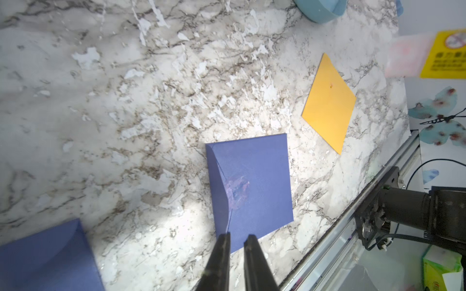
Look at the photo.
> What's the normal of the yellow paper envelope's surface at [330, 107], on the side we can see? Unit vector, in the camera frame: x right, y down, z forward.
(0.48, -0.02, -0.88)
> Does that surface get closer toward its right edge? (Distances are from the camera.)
No.
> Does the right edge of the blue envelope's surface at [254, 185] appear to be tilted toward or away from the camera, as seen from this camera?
Away.
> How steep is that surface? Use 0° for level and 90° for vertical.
1°.
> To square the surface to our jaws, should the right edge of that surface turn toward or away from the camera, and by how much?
Turn it 31° toward the camera.
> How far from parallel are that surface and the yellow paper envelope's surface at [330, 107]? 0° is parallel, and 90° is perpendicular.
1°.
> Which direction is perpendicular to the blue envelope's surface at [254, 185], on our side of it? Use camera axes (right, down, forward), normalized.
(0.50, -0.03, -0.87)
